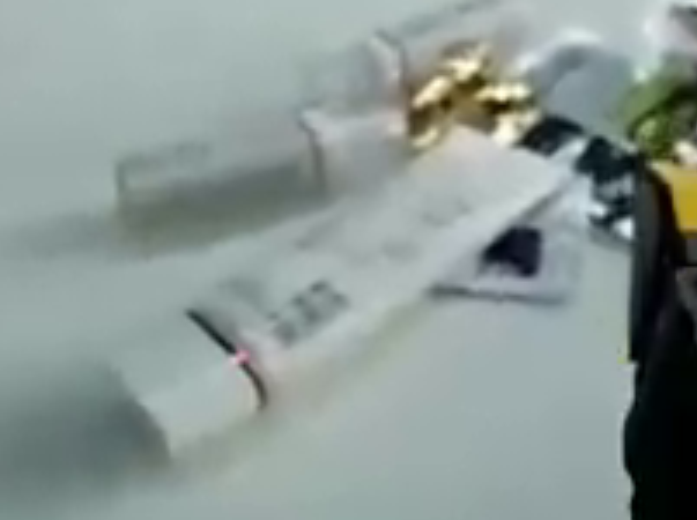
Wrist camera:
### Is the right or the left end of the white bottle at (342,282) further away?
Right.

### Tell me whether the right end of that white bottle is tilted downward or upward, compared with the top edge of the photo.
Up.

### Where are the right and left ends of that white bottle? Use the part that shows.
(530,132) and (137,408)

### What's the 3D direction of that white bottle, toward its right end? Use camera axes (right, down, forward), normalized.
x=0.70, y=-0.50, z=0.51

